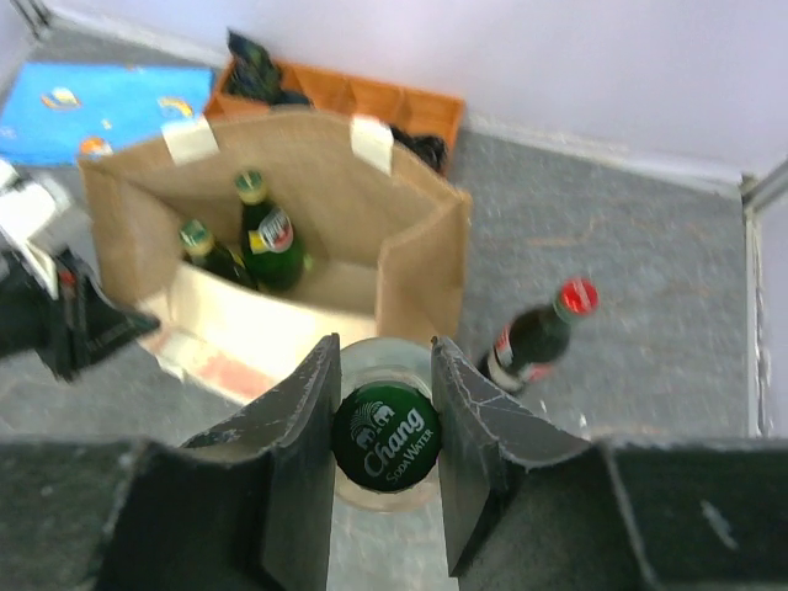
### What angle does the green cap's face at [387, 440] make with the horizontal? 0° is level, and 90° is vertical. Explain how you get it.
Normal (right, down, forward): [0.02, -0.15, -0.99]
Up: [0.04, -0.40, -0.92]
Result: 15 degrees.

